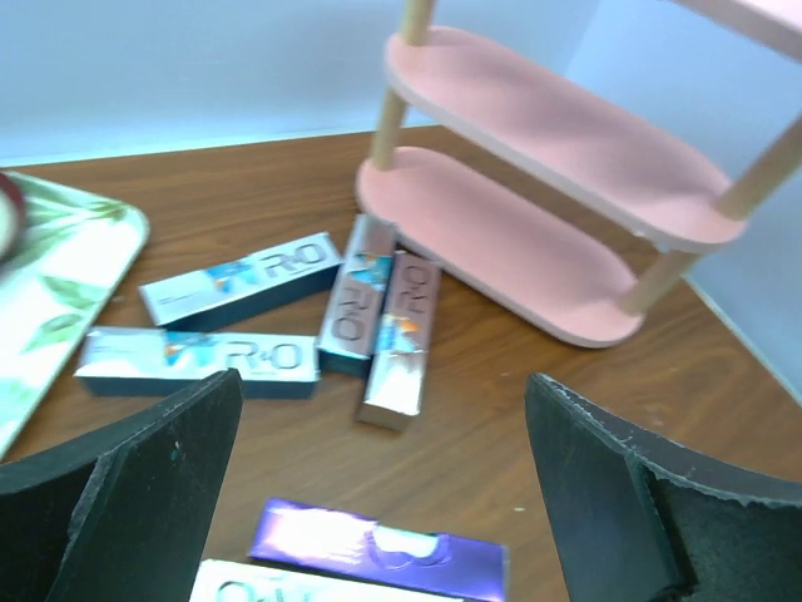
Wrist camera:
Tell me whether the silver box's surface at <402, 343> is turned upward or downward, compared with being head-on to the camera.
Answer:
Upward.
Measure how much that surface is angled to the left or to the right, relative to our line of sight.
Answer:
17° to the right.
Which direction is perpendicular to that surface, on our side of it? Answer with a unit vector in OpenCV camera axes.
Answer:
(0.25, -0.59, -0.77)
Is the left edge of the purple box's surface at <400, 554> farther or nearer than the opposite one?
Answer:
Nearer.
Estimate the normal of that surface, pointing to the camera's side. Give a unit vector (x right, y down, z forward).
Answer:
(0.21, -0.54, -0.82)
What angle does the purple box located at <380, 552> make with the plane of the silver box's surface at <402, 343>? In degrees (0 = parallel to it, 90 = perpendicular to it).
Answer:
2°.
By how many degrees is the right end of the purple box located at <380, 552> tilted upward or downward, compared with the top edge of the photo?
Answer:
12° downward.
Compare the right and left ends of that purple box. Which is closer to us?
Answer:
The left end.
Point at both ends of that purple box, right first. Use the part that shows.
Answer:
<506, 577> and <257, 526>
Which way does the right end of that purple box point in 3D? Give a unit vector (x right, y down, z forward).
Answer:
(0.96, 0.25, 0.08)
